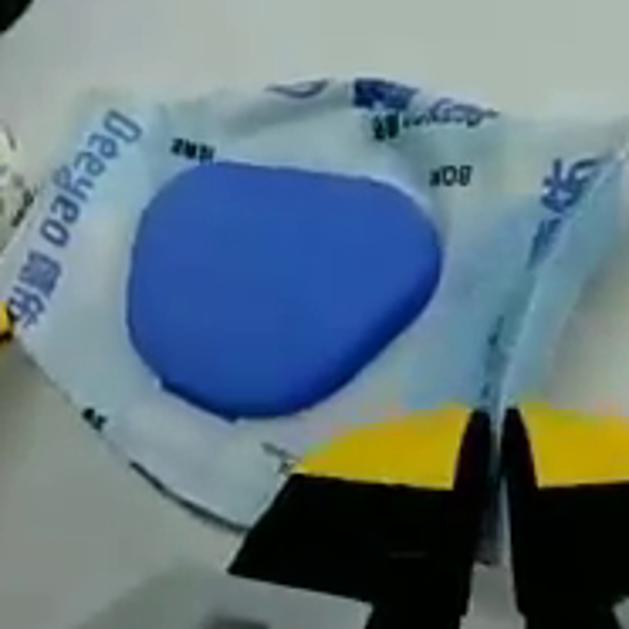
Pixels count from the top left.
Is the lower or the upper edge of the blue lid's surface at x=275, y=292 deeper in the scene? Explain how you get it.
Normal (right, down, forward): (-0.55, -0.36, -0.76)
Result: the upper edge
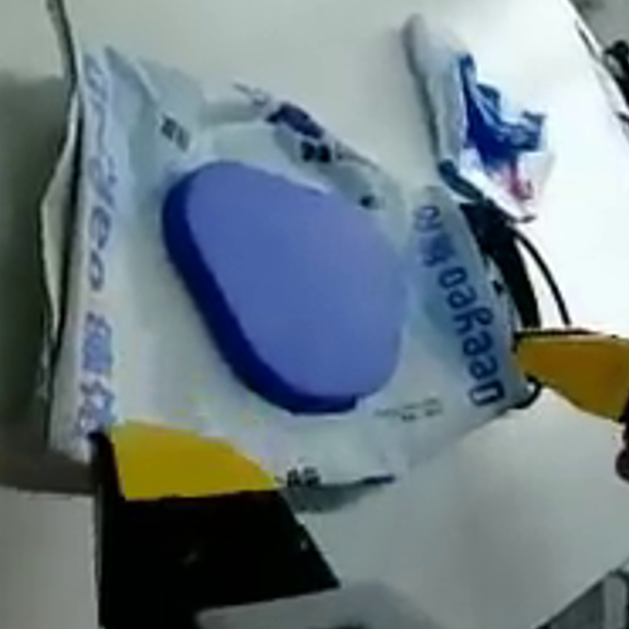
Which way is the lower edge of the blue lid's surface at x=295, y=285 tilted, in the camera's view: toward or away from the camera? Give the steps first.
Normal (right, down, forward): (0.76, -0.31, -0.57)
Result: toward the camera
